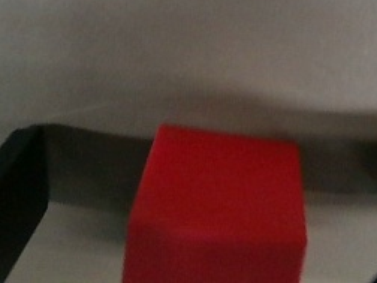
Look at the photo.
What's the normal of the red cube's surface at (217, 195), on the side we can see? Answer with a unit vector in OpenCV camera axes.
[0.08, -0.73, -0.68]

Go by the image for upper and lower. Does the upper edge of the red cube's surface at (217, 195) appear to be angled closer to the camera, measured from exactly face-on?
No

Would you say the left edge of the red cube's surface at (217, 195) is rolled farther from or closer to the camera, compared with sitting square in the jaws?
Closer to the camera

